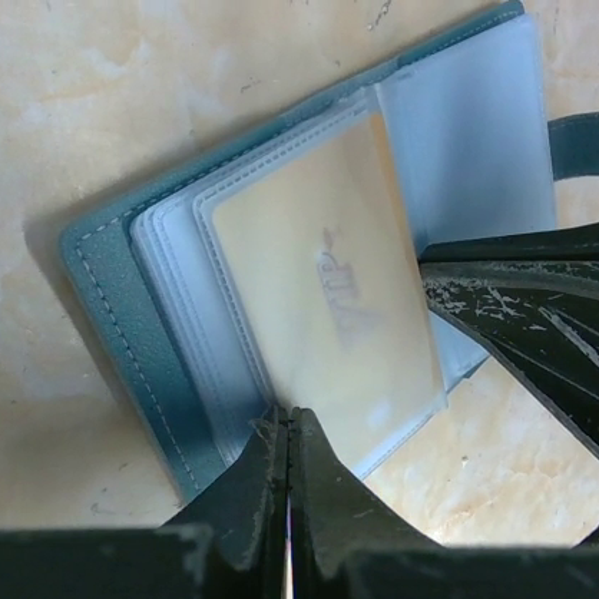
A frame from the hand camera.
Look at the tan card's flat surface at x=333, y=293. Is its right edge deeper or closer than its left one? Deeper
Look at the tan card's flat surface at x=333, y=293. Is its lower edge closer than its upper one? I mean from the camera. Nope
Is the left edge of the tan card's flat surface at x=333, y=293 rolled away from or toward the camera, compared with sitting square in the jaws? Toward the camera
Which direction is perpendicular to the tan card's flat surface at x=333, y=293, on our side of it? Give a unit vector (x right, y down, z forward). (0.62, 0.16, -0.77)
